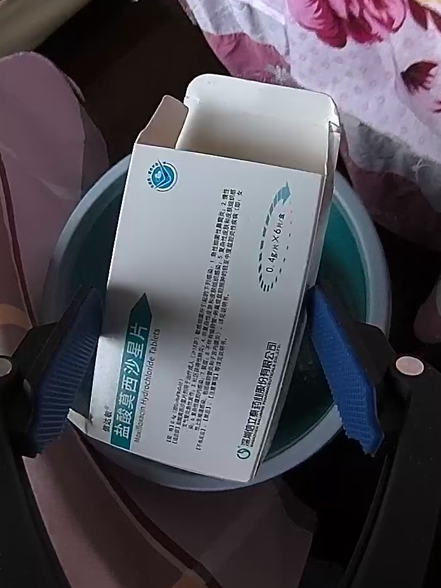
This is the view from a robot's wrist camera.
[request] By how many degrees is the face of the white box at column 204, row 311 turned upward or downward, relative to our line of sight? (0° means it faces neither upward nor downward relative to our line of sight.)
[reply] downward by 12°
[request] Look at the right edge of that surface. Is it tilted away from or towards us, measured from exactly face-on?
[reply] towards us
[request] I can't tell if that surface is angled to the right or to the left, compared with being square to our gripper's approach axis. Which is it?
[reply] to the left
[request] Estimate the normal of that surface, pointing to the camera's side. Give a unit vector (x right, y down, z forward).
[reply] x=-0.13, y=0.16, z=-0.98
